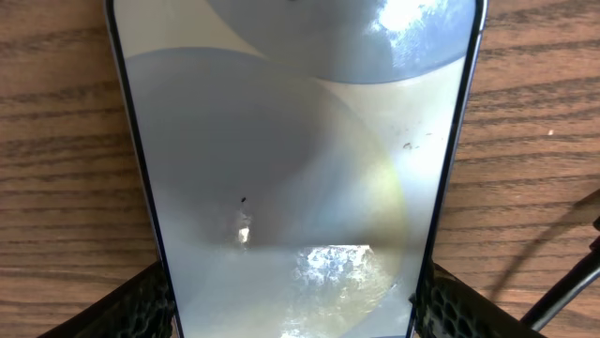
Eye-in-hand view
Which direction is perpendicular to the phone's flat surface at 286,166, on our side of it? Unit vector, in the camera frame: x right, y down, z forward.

(0.00, 0.39, -0.92)

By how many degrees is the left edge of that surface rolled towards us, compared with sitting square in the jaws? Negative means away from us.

0

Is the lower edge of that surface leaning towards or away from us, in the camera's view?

away

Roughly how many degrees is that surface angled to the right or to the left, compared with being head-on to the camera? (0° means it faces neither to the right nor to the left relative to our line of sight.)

2 degrees left

